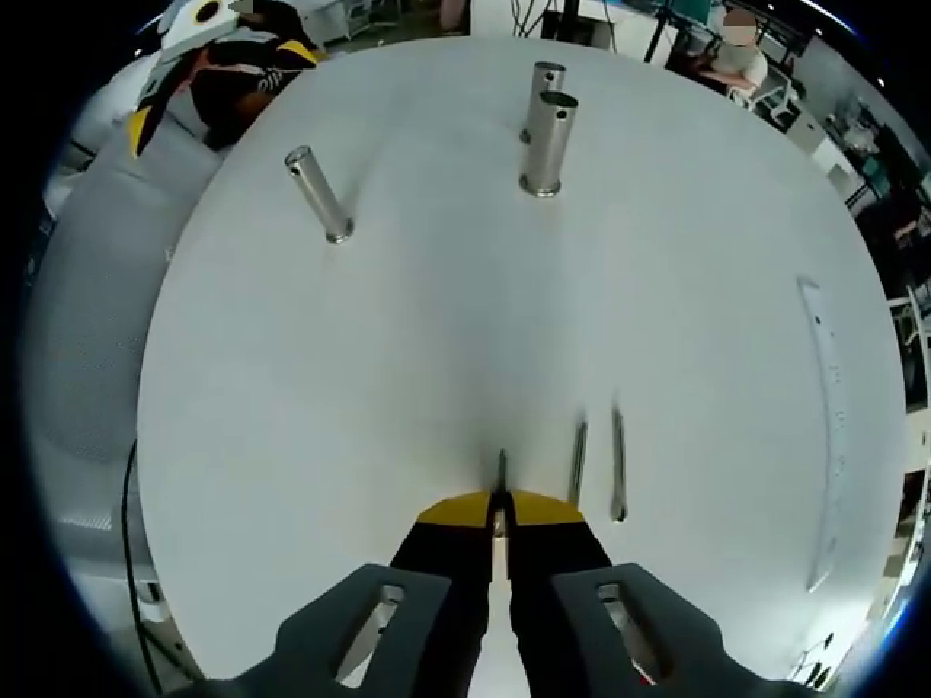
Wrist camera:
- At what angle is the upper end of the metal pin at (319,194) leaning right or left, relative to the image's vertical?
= 30 degrees left.
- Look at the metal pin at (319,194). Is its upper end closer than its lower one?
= Yes.
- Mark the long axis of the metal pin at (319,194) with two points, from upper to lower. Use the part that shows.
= (294,150) and (346,239)
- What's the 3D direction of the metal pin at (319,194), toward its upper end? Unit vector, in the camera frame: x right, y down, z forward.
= [-0.03, -0.25, -0.97]
